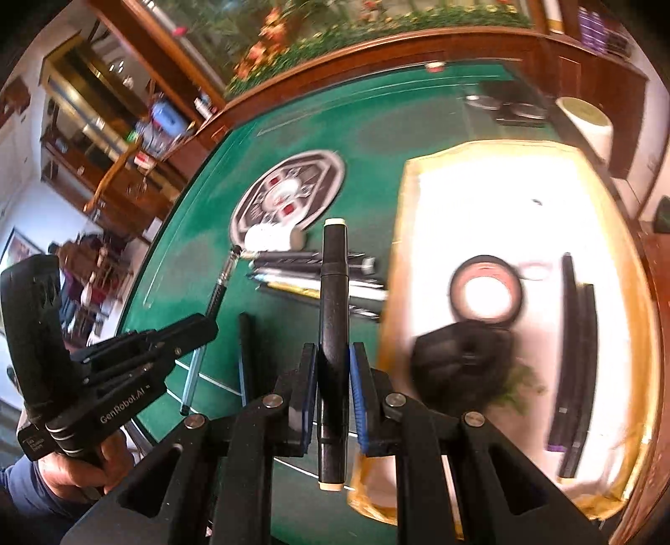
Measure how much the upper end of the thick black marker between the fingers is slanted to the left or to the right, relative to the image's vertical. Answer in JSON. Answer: {"direction": "right", "degrees": 1}
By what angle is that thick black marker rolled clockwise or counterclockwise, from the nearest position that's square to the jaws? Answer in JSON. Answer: {"direction": "CW", "degrees": 1}
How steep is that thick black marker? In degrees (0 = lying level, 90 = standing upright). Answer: 8 degrees
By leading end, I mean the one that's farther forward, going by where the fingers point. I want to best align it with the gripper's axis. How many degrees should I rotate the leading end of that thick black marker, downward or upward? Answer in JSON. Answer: {"turn": "down", "degrees": 54}
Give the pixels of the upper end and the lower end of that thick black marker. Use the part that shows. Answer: (335,218) and (332,491)
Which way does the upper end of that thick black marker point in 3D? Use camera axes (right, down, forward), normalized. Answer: x=0.01, y=-0.92, z=0.39
